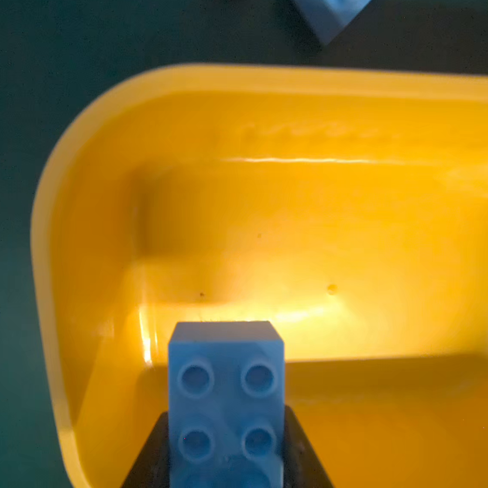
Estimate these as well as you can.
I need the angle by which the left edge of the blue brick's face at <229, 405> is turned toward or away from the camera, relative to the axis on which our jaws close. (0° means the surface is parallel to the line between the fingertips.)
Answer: 0°
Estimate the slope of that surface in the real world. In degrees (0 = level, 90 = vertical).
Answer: 14°
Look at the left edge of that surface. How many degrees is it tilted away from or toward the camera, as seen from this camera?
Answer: toward by 3°
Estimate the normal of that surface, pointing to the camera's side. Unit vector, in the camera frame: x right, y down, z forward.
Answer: x=0.09, y=-0.01, z=-1.00
